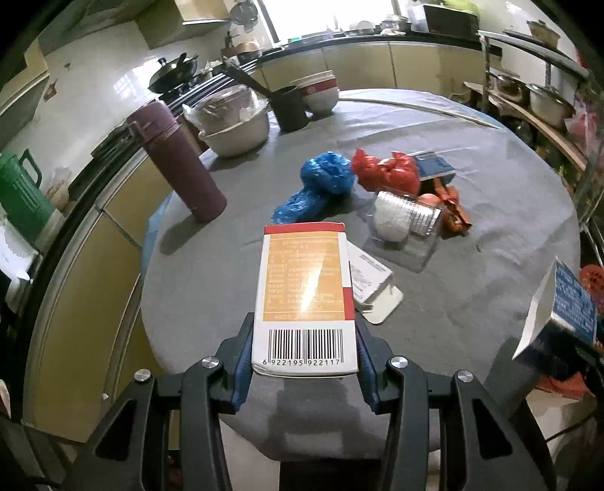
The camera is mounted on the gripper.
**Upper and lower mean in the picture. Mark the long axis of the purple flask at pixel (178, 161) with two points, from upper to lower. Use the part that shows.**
(140, 106) and (218, 216)

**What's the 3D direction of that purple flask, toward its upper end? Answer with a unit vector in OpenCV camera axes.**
(-0.28, -0.58, -0.76)

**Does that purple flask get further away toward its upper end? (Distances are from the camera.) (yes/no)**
no

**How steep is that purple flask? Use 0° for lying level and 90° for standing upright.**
89 deg

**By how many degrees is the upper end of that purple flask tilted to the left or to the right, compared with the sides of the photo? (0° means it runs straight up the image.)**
35 deg left

